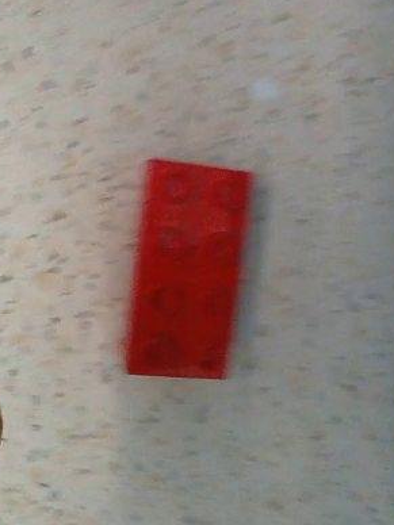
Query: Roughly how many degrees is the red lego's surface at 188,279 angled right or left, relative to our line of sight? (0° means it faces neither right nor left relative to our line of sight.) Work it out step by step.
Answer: Normal (right, down, forward): x=0.24, y=0.13, z=-0.96
Result: Right by 13°.
